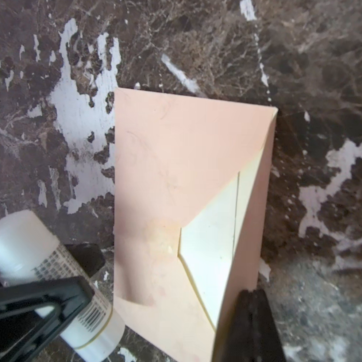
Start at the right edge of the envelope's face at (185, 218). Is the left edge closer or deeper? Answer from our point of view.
Deeper
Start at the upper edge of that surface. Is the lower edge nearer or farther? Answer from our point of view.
Farther
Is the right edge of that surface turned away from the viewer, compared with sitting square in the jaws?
No
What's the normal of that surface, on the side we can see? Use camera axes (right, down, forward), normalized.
x=-0.66, y=0.20, z=-0.72
